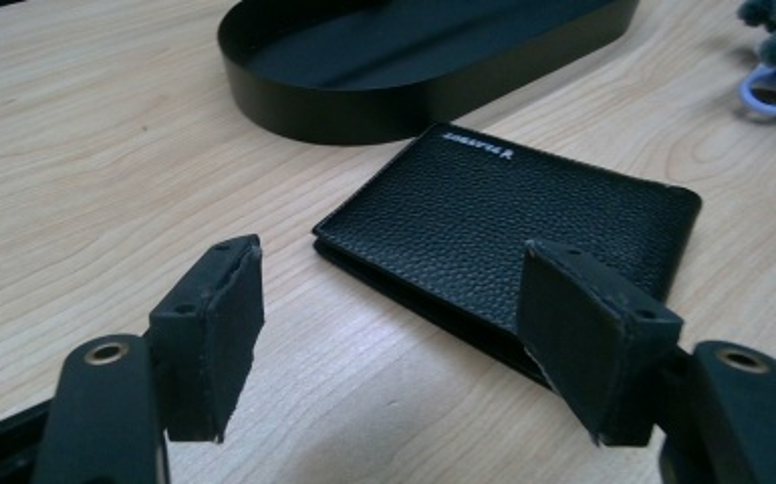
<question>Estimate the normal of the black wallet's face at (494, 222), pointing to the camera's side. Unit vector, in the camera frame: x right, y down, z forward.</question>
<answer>(0.00, -0.67, -0.74)</answer>
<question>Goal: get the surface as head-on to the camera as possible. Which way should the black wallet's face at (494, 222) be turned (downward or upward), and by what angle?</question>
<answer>Turn it 45° down.</answer>
